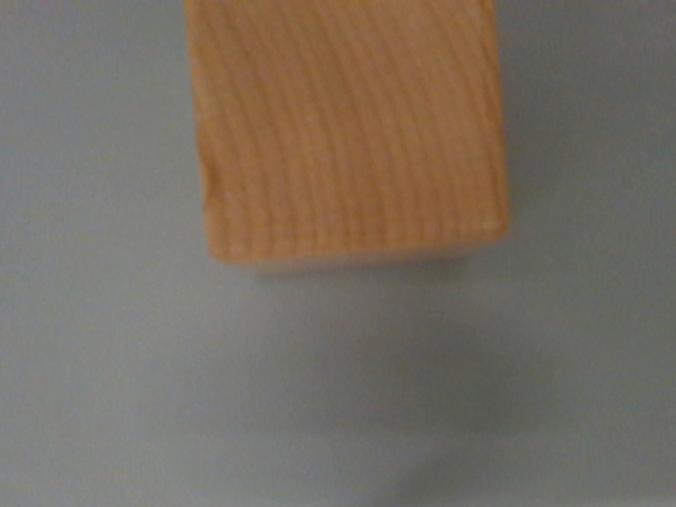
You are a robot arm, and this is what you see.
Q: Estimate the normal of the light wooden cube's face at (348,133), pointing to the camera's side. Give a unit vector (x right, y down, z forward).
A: (-0.01, -0.03, -1.00)
